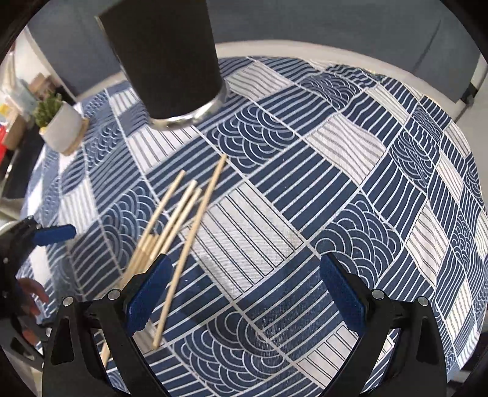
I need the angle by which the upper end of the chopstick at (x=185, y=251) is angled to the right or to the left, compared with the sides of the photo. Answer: To the right by 20°.
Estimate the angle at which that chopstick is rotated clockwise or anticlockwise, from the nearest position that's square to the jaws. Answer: Clockwise by 22°.
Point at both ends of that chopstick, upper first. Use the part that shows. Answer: (x=225, y=154) and (x=154, y=348)
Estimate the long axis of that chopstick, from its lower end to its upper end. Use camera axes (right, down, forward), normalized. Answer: [0.32, -0.89, 0.33]
